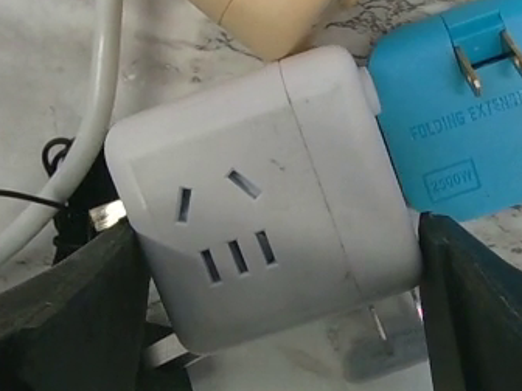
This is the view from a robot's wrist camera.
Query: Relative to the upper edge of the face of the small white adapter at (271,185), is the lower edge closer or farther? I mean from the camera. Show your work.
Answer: Normal (right, down, forward): x=-0.07, y=0.16, z=-0.98
Result: farther
